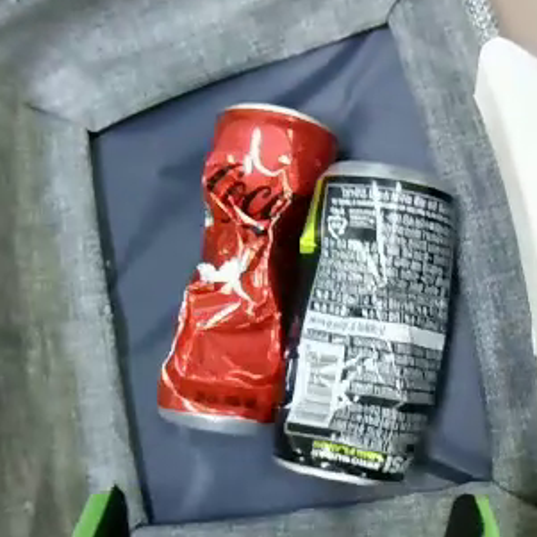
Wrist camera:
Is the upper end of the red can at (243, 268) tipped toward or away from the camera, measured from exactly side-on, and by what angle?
7 deg away from the camera
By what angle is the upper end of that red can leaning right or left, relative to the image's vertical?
9 deg right
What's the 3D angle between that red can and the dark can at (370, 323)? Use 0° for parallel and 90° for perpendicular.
3 deg
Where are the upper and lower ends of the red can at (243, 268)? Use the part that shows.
(268, 105) and (219, 431)
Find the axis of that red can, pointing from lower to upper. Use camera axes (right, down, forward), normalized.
x=0.15, y=-0.98, z=0.12
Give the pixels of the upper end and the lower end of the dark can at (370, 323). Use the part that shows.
(382, 163) and (354, 482)
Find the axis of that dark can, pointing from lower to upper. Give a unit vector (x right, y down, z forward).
x=0.09, y=-0.99, z=0.12
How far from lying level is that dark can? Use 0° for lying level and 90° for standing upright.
0 deg
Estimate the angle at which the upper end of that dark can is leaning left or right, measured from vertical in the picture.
5 deg right
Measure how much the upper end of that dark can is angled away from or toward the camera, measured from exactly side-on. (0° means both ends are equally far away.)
3 deg away from the camera
